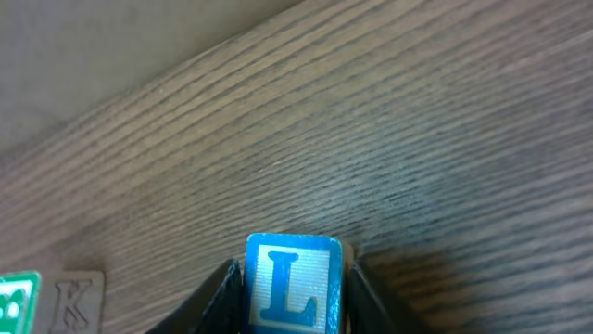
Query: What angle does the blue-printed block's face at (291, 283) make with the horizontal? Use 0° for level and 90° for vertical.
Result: 2 deg
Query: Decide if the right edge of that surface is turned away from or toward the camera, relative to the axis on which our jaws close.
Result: Toward the camera
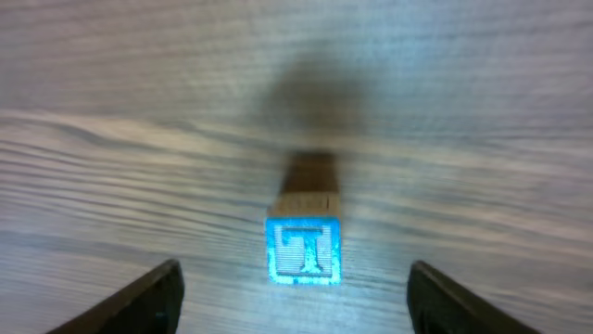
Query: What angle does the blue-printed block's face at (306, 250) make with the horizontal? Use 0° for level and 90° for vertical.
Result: 4 deg
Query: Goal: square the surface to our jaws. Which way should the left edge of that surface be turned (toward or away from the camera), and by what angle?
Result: Turn it 7 deg toward the camera
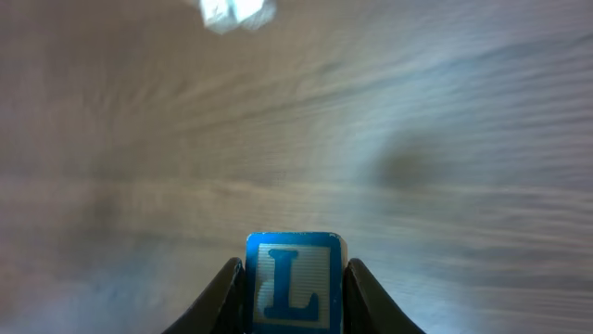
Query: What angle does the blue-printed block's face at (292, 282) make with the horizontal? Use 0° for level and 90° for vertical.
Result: 22 deg
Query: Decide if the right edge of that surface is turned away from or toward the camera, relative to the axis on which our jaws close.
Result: Toward the camera
